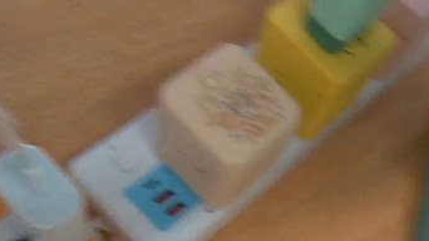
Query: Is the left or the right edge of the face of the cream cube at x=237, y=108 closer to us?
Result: The left edge.
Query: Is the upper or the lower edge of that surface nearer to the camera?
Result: The lower edge.
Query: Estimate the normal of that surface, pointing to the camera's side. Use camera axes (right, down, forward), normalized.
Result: (0.18, -0.54, -0.82)
